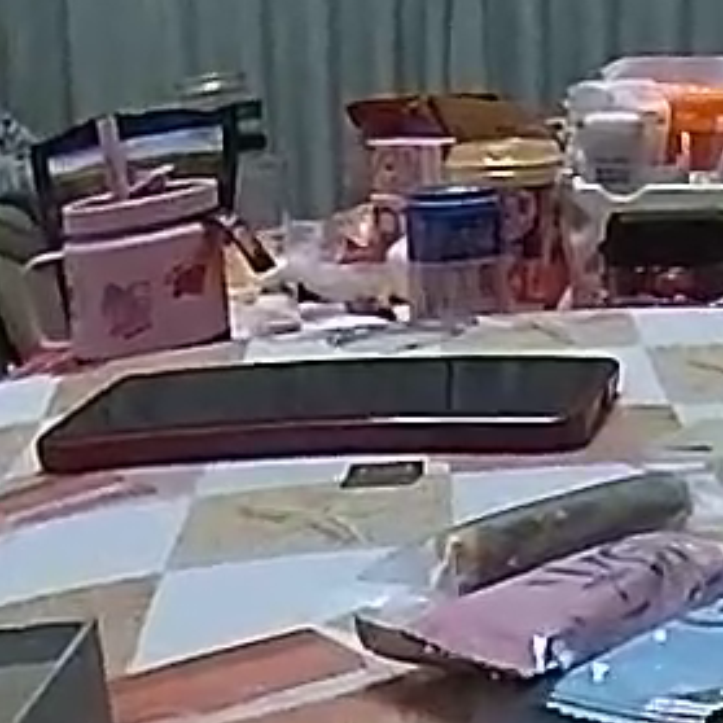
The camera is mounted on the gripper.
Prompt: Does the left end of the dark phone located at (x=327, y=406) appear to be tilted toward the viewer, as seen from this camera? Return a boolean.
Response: false

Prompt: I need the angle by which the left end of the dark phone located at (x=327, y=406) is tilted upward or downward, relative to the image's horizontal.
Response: 2 degrees down

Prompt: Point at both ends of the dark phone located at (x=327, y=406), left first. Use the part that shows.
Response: (x=39, y=429) and (x=616, y=406)

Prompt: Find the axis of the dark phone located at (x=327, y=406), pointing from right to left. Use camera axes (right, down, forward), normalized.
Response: [-0.95, 0.00, 0.30]

